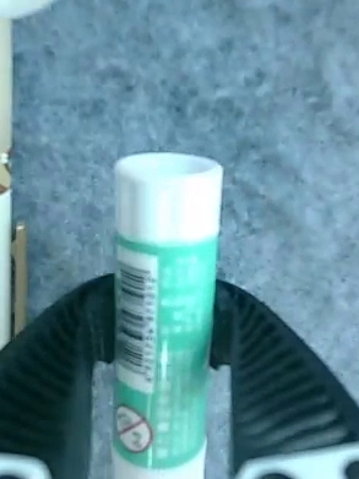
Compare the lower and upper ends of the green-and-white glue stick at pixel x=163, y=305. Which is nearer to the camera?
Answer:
upper
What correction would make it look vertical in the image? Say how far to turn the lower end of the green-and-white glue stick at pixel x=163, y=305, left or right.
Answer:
turn it right by 2°
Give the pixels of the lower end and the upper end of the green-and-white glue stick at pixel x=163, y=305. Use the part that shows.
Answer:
x=158, y=478 and x=167, y=153
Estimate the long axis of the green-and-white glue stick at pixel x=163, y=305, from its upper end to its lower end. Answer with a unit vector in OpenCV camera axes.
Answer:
x=-0.03, y=0.96, z=0.28
